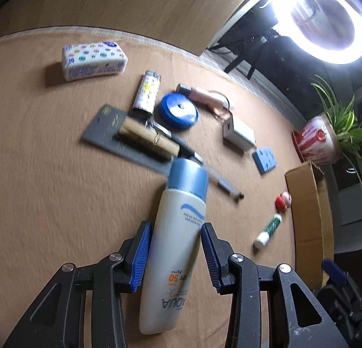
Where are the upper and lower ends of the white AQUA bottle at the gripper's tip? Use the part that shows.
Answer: (190, 159) and (156, 336)
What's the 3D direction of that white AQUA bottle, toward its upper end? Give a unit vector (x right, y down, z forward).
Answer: [0.17, -0.87, 0.46]
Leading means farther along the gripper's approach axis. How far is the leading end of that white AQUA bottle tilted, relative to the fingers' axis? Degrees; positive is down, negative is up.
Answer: -50
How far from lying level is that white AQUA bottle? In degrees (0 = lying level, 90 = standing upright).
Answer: 1 degree
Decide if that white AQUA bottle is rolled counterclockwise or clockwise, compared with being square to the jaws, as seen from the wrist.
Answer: clockwise
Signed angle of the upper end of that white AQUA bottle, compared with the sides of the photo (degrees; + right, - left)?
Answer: 11
